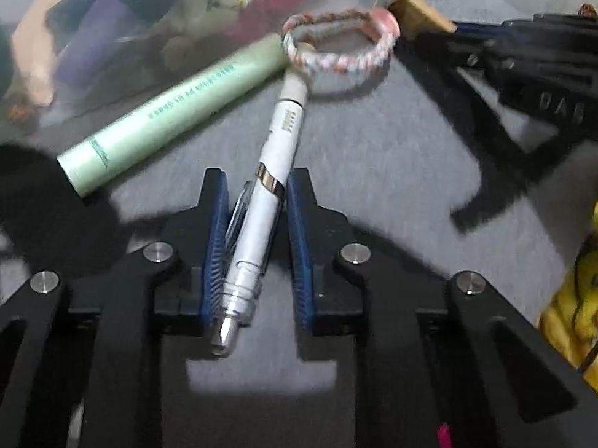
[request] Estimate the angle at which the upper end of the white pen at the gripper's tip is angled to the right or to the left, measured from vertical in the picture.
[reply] 15 deg right.
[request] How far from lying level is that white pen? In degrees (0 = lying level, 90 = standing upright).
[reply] 5 deg.
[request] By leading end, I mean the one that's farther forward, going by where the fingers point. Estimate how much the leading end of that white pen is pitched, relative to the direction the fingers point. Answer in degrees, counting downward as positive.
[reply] -35
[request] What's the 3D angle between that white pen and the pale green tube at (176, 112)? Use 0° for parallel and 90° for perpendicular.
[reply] 32 deg.
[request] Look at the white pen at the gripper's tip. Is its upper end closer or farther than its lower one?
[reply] Farther.
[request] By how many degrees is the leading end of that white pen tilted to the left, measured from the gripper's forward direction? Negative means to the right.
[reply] -17
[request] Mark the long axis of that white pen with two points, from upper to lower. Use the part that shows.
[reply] (297, 68) and (221, 356)
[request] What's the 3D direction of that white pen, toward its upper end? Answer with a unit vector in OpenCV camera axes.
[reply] x=0.18, y=-0.92, z=0.34
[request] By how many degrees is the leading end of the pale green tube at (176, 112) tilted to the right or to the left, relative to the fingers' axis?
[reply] 48 deg right.
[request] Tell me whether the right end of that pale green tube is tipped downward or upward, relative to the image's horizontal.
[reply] Up.
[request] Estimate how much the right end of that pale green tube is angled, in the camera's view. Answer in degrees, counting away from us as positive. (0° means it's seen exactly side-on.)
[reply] 24
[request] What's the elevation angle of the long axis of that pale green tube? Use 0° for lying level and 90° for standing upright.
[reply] 0 deg.
